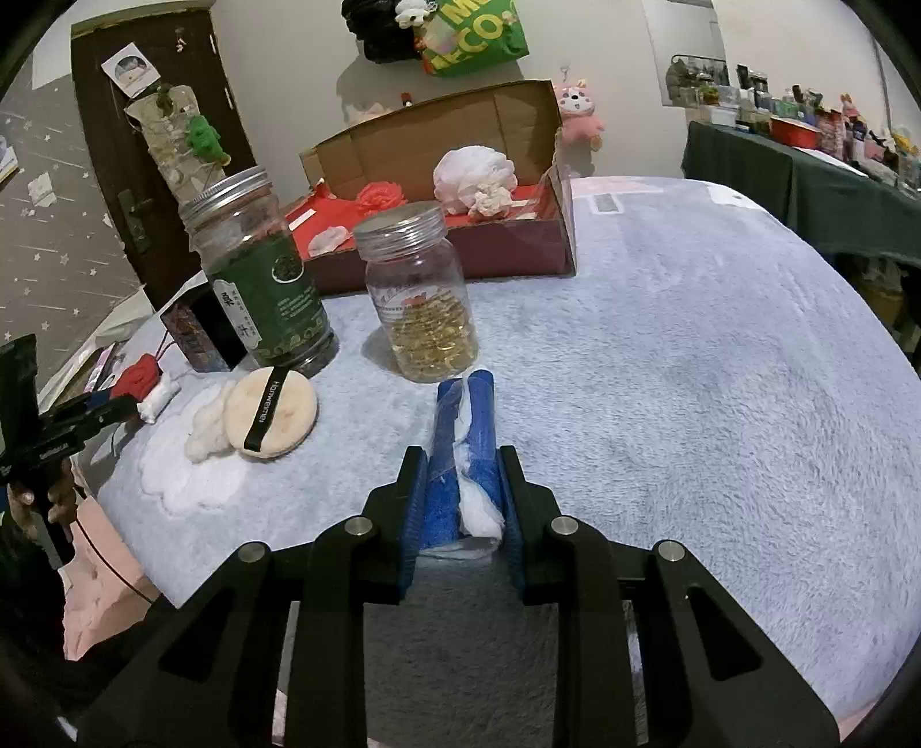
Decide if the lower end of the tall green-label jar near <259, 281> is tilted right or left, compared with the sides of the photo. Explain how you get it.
Ends: lower <316, 373>; upper <212, 186>
Result: right
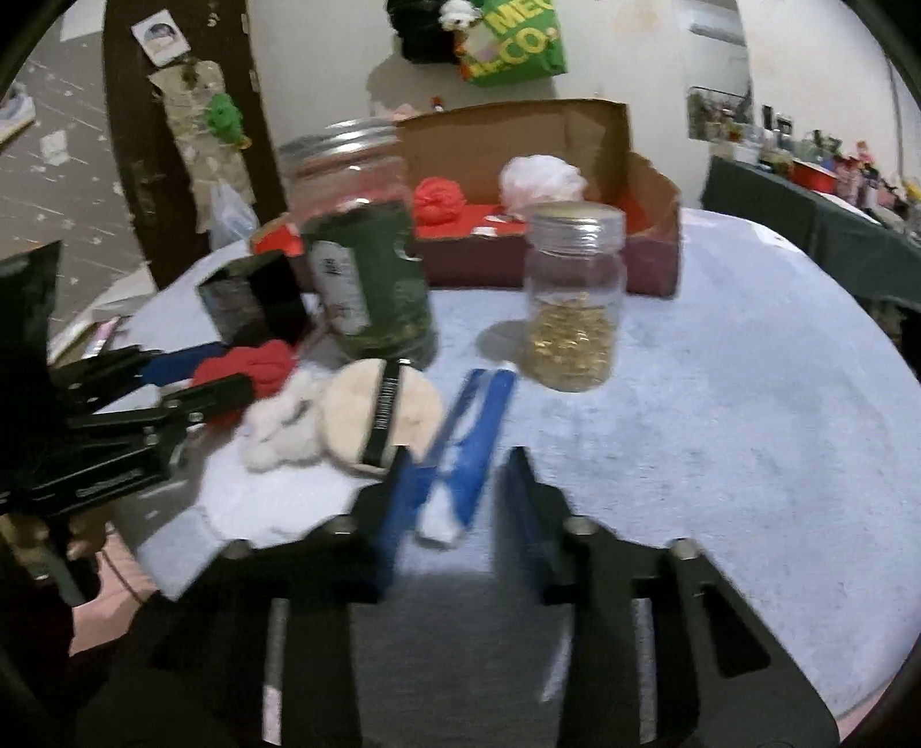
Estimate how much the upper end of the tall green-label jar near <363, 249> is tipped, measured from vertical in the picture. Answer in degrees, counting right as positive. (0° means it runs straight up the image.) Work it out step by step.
Ends: upper <331, 125>; lower <401, 374>
Result: -16
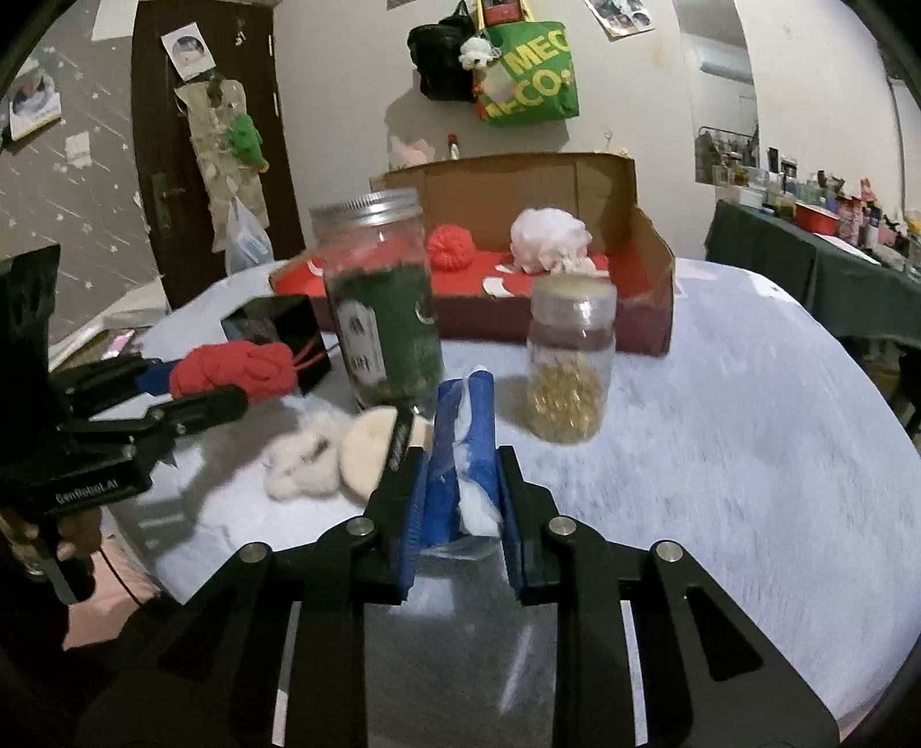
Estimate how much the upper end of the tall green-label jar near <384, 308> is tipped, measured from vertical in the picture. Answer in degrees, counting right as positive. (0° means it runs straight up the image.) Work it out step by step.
Ends: upper <365, 194>; lower <407, 422>
Result: -10
